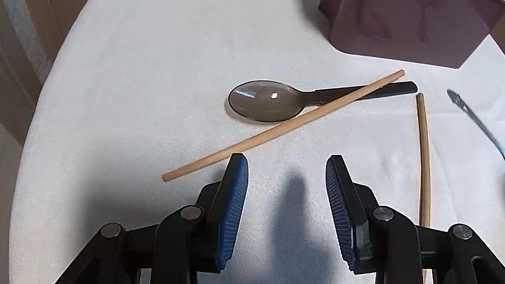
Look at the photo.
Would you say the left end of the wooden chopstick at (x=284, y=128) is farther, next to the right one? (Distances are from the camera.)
nope
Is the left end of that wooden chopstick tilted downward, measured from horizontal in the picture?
yep
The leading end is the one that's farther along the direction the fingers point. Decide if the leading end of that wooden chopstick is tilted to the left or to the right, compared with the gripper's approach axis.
right
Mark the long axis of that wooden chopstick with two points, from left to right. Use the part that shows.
(x=162, y=178) and (x=404, y=72)
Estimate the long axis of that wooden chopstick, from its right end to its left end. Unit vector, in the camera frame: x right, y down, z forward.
[-0.88, 0.38, -0.29]
